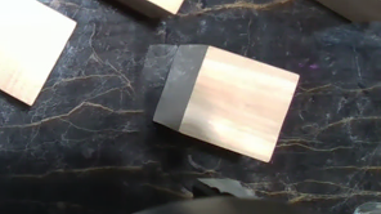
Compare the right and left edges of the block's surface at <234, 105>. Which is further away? the right edge
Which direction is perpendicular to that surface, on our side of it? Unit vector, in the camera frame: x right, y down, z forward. x=0.34, y=0.10, z=-0.94
